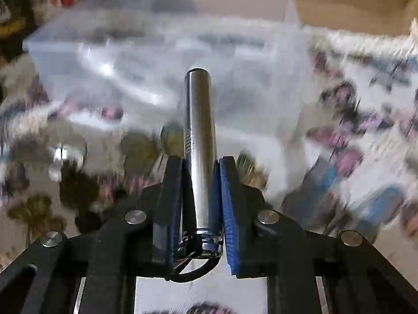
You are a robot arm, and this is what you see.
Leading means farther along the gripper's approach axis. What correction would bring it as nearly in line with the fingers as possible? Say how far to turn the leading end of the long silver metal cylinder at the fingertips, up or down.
turn it down by 30 degrees

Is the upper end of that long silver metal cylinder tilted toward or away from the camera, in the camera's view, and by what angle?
away by 36 degrees

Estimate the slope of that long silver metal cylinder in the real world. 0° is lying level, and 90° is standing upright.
5 degrees

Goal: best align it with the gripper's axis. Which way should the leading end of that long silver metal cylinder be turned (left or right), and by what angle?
turn it right by 3 degrees

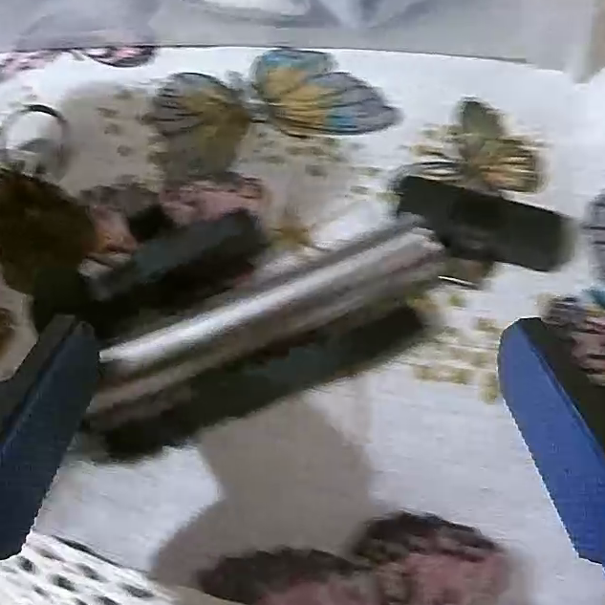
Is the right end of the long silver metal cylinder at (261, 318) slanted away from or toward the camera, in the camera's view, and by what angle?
away by 4 degrees

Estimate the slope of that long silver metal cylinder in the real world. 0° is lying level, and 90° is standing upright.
3 degrees

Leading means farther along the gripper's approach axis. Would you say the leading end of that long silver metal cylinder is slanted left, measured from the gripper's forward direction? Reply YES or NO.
NO

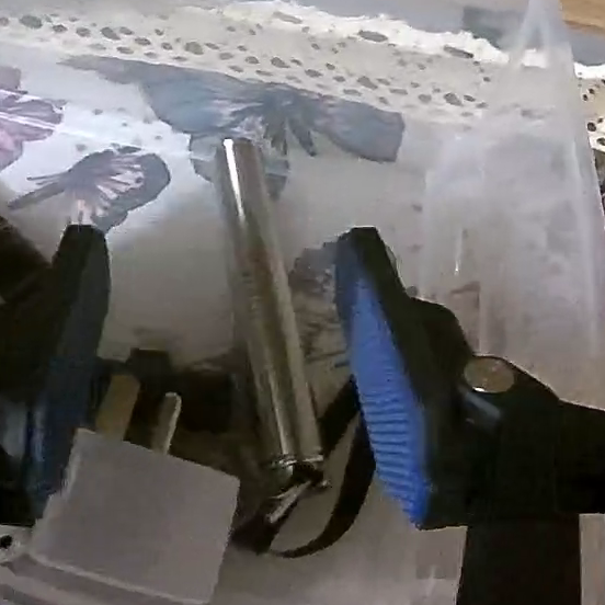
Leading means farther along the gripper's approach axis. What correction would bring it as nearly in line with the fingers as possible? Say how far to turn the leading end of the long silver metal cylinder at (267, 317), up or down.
turn it down by 25 degrees

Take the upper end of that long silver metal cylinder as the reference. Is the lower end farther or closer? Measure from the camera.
closer

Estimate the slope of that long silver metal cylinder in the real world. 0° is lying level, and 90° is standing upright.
3 degrees

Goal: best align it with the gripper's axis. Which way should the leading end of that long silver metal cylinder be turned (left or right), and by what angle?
turn it right by 7 degrees

